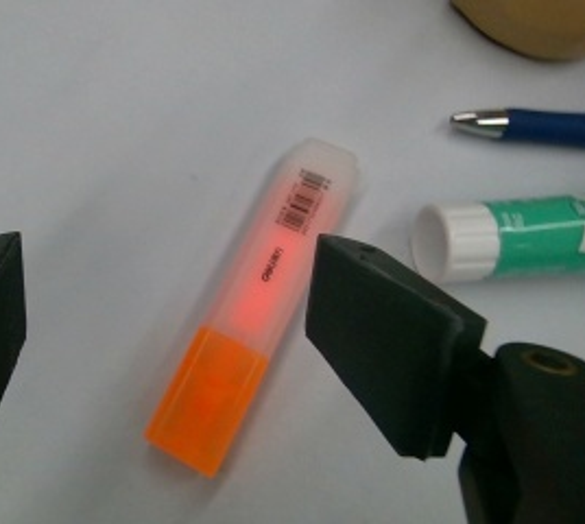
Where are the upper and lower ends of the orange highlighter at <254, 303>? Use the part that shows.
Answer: <331, 144> and <177, 459>
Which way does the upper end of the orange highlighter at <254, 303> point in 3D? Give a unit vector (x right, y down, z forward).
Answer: (0.38, -0.85, 0.37)
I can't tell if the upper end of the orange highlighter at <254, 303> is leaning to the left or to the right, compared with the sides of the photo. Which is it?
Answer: to the right
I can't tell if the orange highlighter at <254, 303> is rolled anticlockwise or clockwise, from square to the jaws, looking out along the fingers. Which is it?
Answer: clockwise
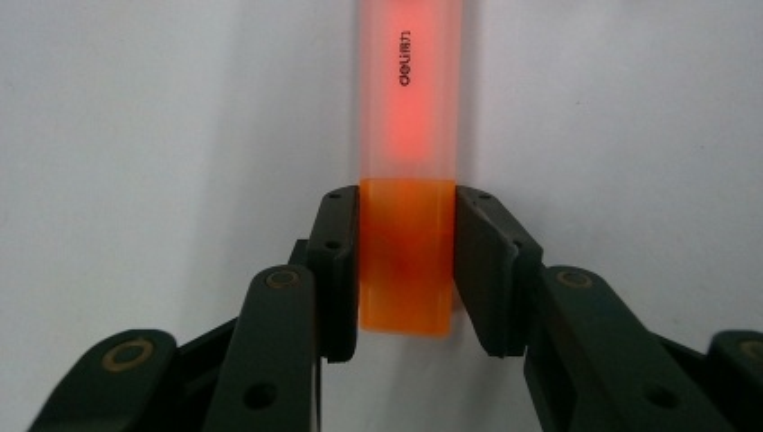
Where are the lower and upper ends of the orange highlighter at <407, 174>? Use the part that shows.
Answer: <405, 334> and <410, 0>
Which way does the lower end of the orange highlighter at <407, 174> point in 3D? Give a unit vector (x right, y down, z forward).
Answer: (0.00, 0.99, 0.16)
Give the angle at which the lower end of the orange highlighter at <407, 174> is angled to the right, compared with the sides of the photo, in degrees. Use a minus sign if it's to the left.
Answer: -1
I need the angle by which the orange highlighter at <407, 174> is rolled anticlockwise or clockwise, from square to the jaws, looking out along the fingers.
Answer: 0°
